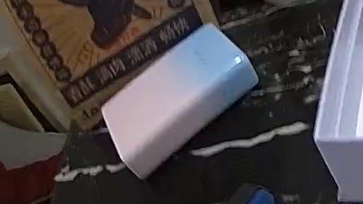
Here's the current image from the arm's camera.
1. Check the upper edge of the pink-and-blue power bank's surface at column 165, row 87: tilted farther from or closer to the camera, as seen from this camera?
farther from the camera
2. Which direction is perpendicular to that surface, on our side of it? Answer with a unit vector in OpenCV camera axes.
(-0.47, -0.61, -0.64)
